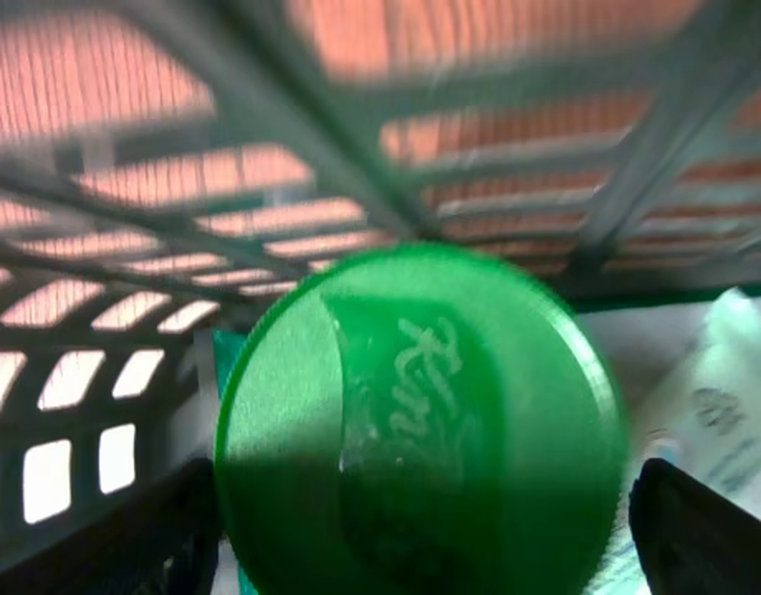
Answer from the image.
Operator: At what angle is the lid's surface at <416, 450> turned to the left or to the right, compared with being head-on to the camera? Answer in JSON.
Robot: {"direction": "left", "degrees": 8}
